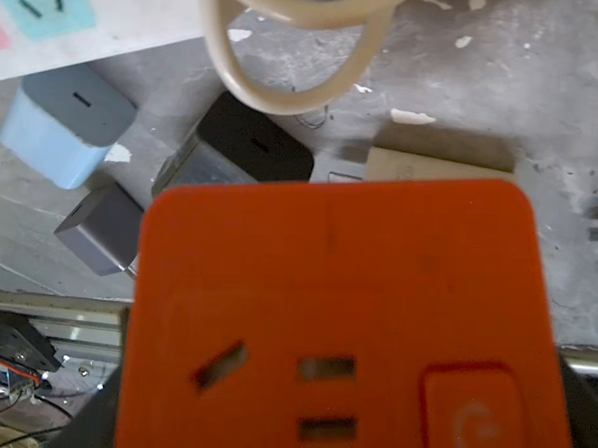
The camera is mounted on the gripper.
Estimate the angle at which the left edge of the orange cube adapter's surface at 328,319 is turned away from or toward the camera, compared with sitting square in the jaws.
0°
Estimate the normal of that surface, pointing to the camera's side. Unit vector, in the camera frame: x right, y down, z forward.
(-0.08, -0.05, -1.00)
